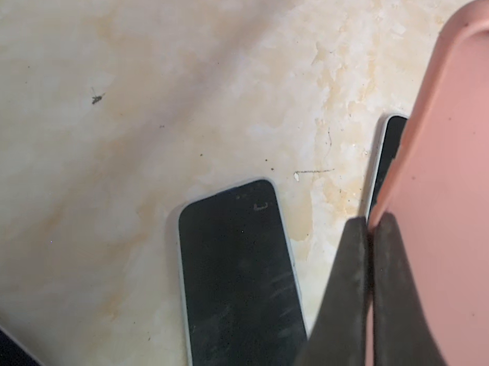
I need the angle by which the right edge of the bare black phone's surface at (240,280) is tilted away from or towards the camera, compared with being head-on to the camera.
5 degrees towards
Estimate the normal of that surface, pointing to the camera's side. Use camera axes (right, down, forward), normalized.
x=-0.08, y=-0.21, z=-0.97
